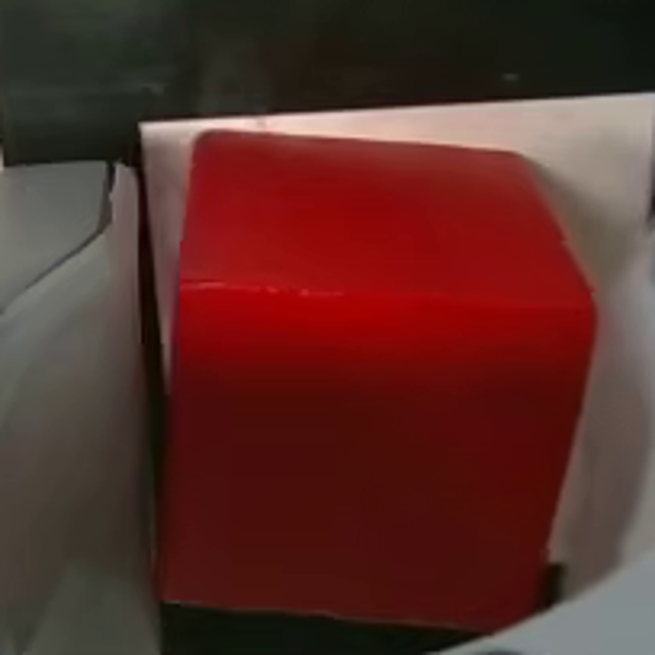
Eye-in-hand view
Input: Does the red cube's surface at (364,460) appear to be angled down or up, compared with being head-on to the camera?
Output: Down.
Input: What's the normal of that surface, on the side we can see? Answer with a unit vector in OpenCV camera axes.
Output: x=0.01, y=0.41, z=-0.91
